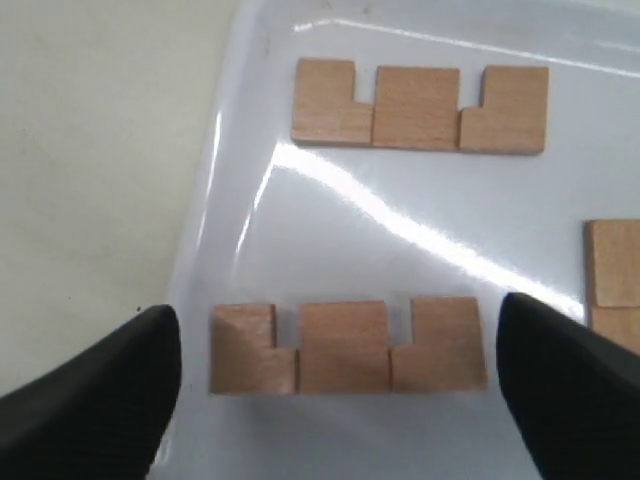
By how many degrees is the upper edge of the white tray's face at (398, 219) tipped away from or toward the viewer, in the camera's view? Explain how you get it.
Normal (right, down, forward): [-0.09, -0.01, -1.00]
Result: away from the viewer by 3°
